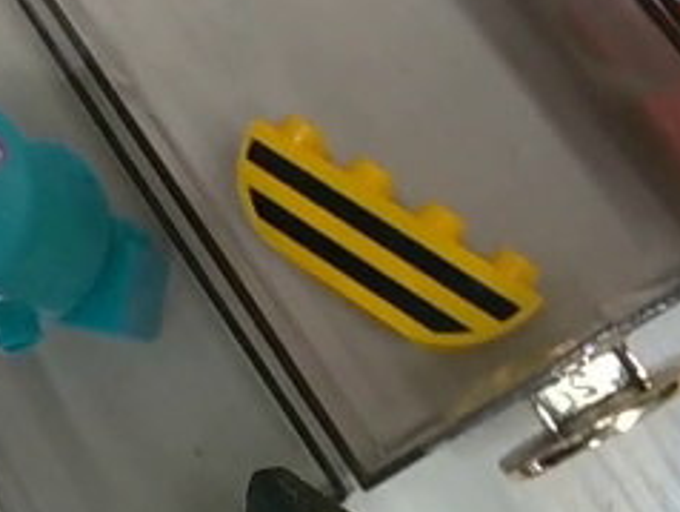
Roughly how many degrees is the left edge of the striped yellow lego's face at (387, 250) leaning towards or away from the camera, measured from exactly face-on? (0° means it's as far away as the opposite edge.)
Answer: Away by 2 deg.
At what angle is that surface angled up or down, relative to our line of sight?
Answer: Up by 8 deg.
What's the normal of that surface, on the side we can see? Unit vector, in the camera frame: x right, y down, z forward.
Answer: [-0.08, -0.13, -0.99]
